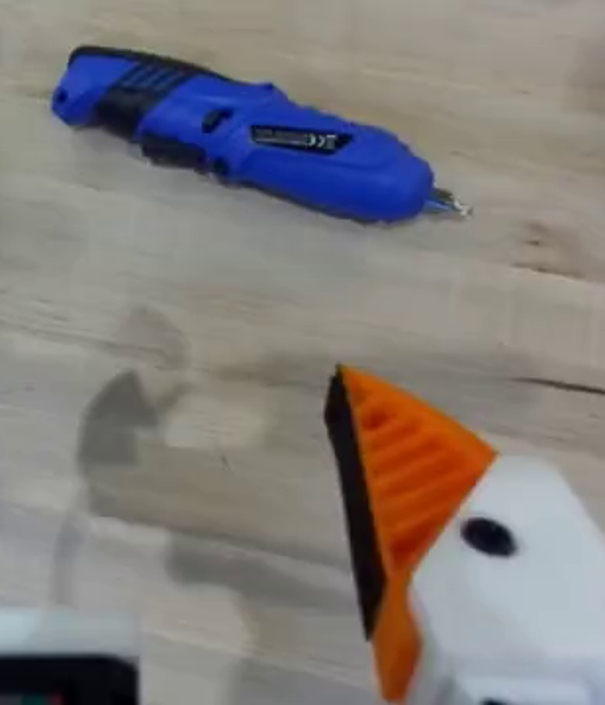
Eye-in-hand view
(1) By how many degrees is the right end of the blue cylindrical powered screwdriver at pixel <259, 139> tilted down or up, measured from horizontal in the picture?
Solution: down by 20°
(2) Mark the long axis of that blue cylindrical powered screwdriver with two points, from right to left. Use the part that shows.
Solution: <468, 214> and <60, 68>
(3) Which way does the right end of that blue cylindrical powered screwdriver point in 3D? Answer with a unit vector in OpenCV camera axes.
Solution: [0.92, 0.38, 0.07]
